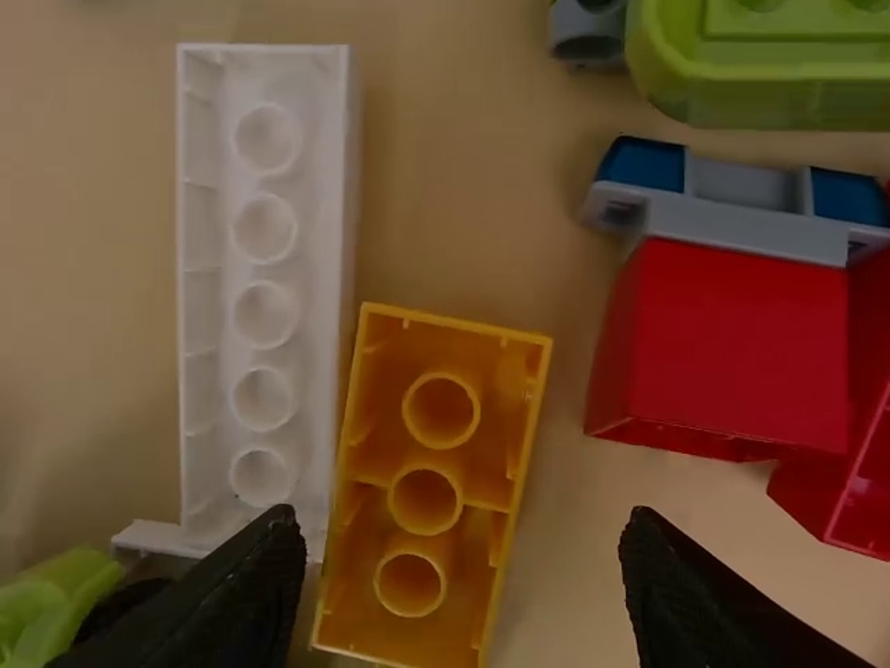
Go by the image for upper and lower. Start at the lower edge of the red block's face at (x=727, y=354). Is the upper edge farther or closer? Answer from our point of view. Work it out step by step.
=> Normal (right, down, forward): x=-0.10, y=-0.26, z=-0.96
Result: Farther
